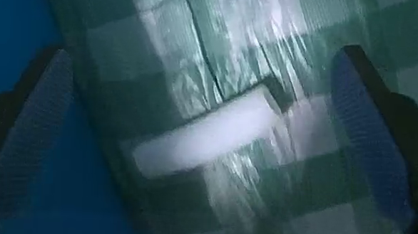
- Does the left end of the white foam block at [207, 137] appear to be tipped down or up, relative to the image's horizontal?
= down
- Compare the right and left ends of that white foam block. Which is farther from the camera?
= the left end
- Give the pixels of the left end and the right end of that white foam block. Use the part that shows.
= [137, 168] and [275, 102]
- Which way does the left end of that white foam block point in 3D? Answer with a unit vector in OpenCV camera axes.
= x=-0.87, y=0.44, z=0.23
